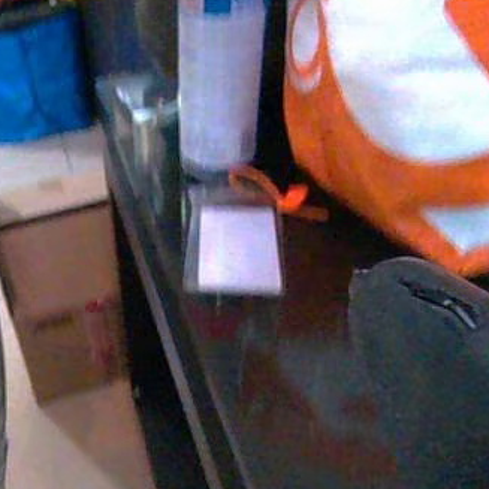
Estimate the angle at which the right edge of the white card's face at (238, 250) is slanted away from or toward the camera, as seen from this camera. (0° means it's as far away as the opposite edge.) 5° away.
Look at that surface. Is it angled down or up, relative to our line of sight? Up.
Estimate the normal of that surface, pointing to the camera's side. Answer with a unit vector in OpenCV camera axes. [0.07, -0.73, -0.68]
